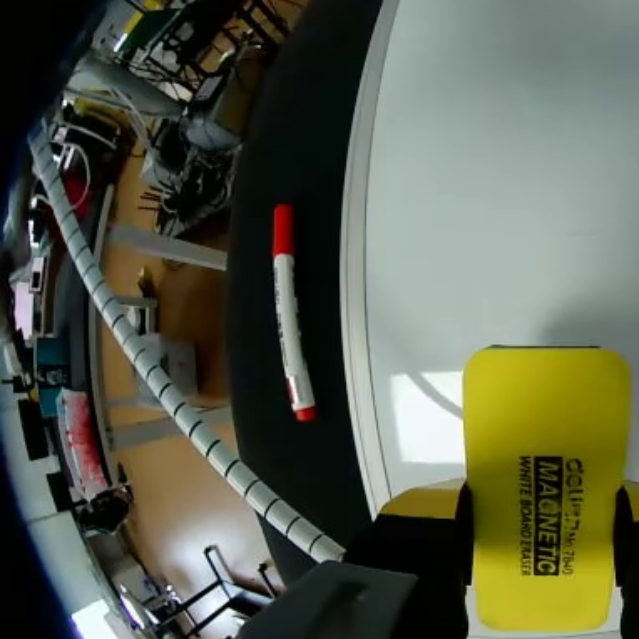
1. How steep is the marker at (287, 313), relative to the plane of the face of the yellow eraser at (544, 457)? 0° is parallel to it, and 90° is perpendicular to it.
2°
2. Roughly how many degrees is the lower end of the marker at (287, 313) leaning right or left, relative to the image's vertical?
Right by 6°
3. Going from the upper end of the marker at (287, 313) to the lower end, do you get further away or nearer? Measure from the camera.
Nearer
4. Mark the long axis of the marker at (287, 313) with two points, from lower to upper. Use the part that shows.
(306, 421) and (283, 204)
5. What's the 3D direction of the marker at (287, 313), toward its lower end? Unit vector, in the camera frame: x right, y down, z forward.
x=0.15, y=0.97, z=-0.18
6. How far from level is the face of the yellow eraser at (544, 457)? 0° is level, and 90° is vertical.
3°
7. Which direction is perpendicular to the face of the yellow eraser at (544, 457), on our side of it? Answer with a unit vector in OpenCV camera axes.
x=-0.59, y=-0.10, z=-0.80
